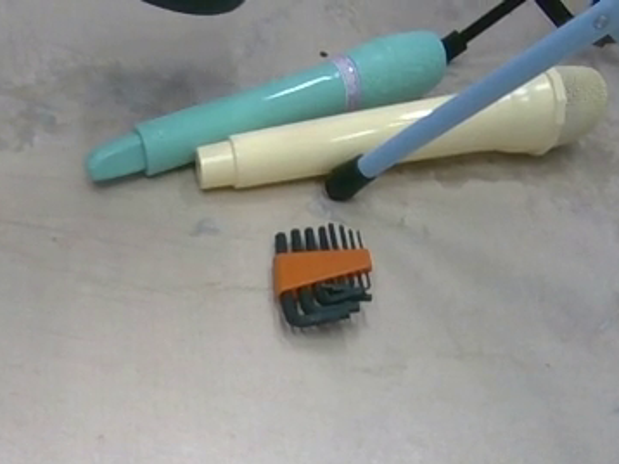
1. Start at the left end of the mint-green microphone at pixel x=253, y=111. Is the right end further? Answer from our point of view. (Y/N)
Y
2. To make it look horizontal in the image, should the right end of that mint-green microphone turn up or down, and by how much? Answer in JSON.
{"turn": "down", "degrees": 18}
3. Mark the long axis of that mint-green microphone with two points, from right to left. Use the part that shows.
x=445, y=50 and x=86, y=165
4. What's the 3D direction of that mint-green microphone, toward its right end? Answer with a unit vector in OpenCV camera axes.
x=0.89, y=-0.27, z=0.37
